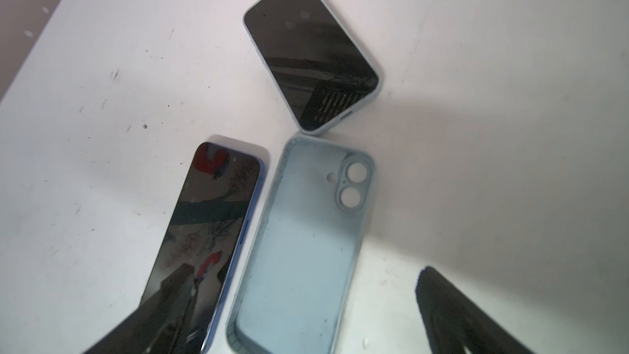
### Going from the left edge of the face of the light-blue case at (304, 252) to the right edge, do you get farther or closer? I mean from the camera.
Closer

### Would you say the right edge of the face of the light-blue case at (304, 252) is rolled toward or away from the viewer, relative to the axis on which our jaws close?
Toward

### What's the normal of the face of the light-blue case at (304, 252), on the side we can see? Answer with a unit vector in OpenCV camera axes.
(-0.26, -0.15, -0.95)

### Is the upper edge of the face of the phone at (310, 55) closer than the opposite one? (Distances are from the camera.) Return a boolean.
False

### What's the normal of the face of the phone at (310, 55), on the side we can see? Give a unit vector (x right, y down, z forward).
(-0.24, -0.16, -0.96)

